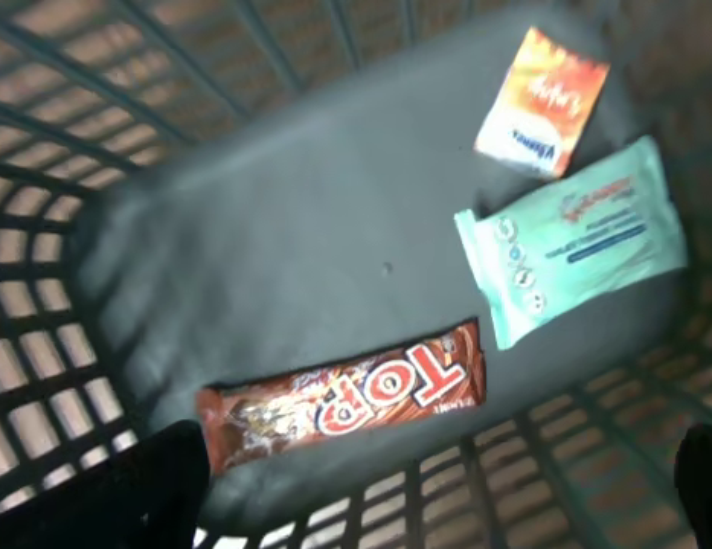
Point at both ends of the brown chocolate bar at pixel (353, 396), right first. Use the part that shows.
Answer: (488, 360) and (201, 435)
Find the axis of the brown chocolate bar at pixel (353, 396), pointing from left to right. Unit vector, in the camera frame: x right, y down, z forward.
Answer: x=0.96, y=-0.25, z=-0.14
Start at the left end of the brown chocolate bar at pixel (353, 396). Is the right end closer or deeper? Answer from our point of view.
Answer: closer
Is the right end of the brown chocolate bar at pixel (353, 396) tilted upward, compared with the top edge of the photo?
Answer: yes
